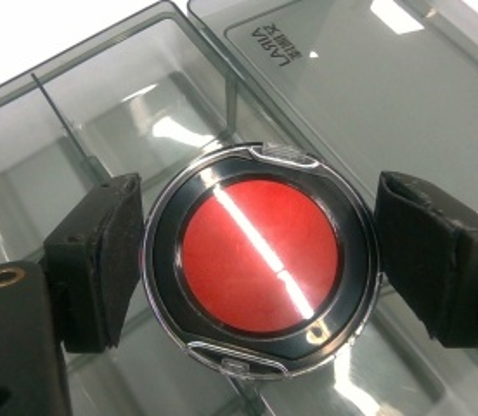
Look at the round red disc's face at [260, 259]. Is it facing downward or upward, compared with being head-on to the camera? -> upward
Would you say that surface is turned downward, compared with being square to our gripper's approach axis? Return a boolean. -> false
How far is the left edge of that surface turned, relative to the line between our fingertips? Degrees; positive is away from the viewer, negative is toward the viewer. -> 1
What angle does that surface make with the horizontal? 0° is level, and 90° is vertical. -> 2°
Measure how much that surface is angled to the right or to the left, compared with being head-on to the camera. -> 3° to the right
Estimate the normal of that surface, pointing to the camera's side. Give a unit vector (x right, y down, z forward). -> x=0.00, y=-0.31, z=-0.95
